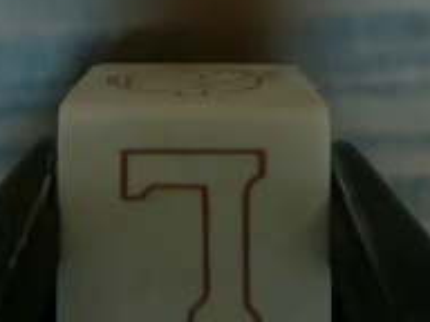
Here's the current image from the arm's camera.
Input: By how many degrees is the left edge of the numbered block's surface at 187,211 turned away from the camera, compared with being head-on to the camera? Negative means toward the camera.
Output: -2
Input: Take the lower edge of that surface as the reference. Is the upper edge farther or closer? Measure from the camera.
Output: Closer.
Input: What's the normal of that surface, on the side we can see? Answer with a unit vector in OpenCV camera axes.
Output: [0.06, 0.25, -0.97]
